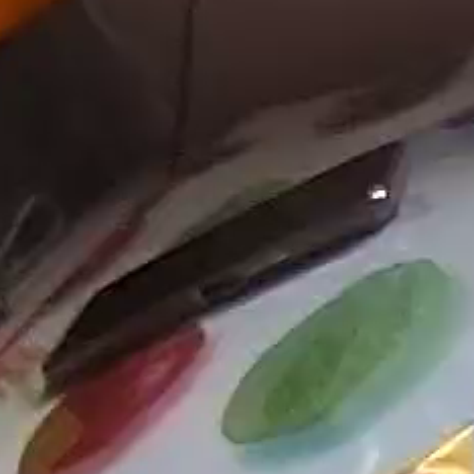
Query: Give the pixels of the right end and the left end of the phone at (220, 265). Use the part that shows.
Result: (410, 173) and (37, 369)
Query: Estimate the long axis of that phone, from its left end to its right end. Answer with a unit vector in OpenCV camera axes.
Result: (0.85, -0.39, -0.34)
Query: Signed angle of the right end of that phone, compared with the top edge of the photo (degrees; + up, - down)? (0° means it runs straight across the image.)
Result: 28
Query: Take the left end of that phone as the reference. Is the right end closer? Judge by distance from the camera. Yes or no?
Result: yes
